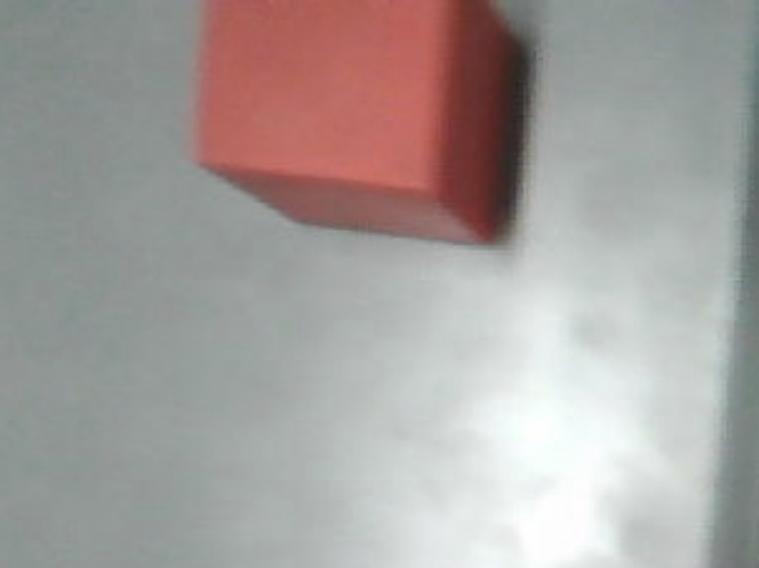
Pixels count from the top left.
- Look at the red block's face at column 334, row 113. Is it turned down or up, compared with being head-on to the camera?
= up
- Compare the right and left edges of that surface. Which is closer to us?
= right
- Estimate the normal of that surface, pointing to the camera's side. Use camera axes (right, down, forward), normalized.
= (-0.33, -0.14, -0.93)
